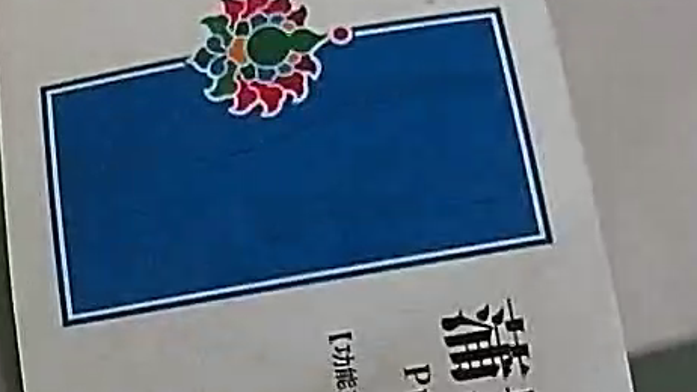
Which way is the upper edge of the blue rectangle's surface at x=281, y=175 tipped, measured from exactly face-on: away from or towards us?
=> Away
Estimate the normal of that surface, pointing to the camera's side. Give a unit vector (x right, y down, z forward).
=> (-0.04, -0.31, -0.95)
